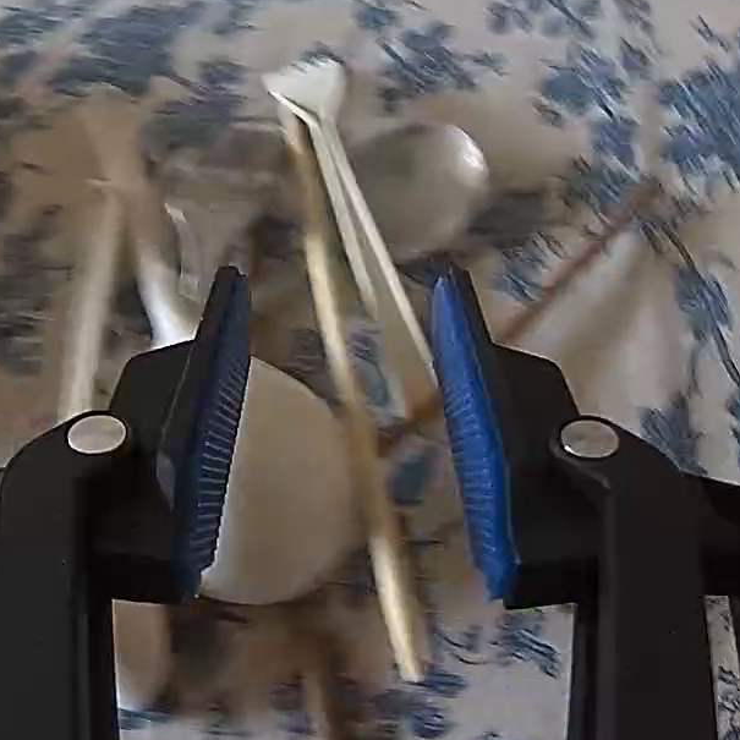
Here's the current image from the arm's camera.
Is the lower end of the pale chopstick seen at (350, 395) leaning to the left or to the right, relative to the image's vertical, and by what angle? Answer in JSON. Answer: {"direction": "right", "degrees": 12}
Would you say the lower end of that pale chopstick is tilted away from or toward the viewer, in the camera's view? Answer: Toward
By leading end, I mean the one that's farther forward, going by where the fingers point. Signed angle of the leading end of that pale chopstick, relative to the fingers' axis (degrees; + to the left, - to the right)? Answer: 11
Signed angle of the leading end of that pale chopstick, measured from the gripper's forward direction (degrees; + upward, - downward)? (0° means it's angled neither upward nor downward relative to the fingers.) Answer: 26
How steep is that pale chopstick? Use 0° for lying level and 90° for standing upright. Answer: 4°
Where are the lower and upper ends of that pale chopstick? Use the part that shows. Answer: (415, 682) and (289, 101)
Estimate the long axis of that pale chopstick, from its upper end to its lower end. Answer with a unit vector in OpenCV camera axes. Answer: [0.20, 0.86, -0.48]
